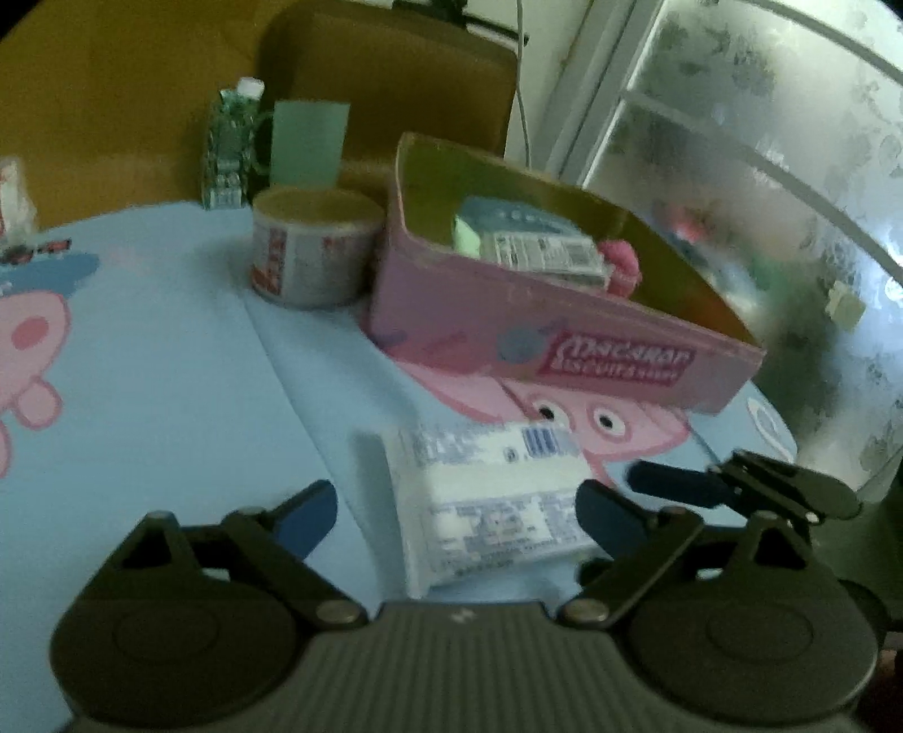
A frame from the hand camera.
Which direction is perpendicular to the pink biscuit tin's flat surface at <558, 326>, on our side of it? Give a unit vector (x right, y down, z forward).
[0.10, 0.65, -0.76]

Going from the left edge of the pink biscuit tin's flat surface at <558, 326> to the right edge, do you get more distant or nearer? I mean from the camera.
More distant.

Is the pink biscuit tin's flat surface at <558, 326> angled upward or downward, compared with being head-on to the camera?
Down.

